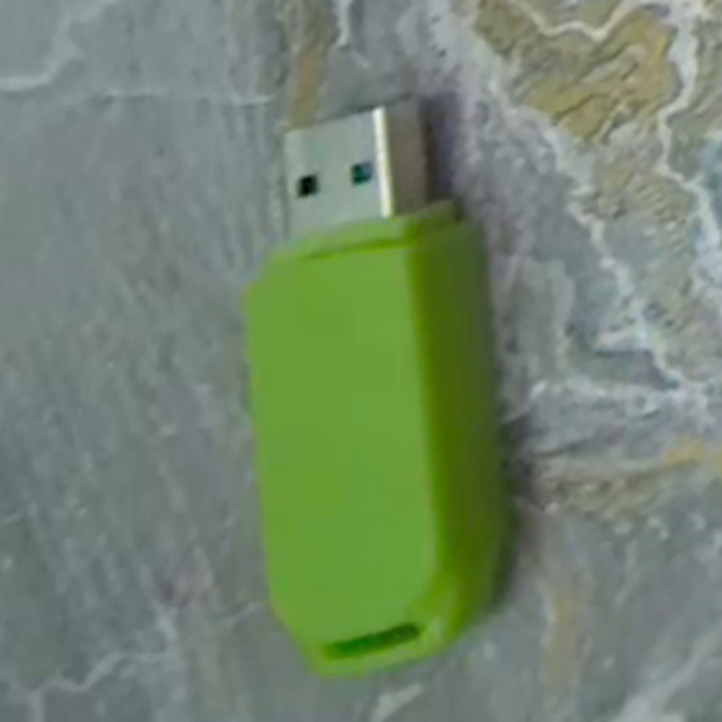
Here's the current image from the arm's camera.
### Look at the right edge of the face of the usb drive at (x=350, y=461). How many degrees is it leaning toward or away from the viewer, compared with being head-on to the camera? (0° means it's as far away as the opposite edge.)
44 degrees toward.

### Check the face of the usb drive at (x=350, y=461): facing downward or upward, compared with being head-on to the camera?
Down.

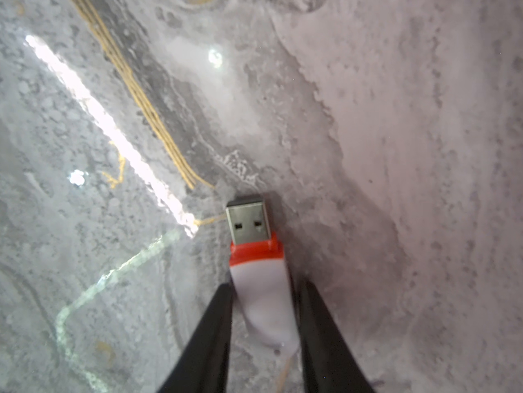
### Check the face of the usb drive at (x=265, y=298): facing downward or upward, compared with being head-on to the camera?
Down.

